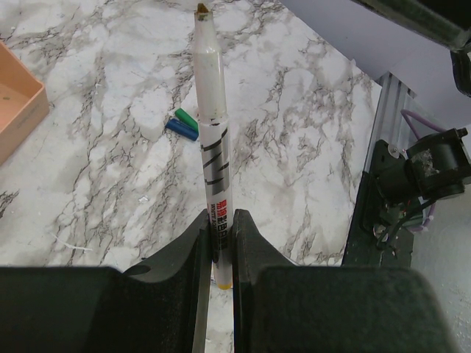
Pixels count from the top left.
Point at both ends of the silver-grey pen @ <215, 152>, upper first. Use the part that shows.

<203, 3> and <226, 289>

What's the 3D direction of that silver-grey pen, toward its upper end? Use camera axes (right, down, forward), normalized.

(-0.03, -0.80, -0.60)

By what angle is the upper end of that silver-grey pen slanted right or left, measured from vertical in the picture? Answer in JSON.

{"direction": "left", "degrees": 5}

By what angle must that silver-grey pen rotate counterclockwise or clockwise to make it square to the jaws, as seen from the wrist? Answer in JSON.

{"turn": "clockwise", "degrees": 1}

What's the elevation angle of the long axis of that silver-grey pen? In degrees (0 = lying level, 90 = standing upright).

51°

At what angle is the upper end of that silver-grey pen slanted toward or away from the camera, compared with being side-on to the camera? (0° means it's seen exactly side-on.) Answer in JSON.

{"direction": "toward", "degrees": 41}

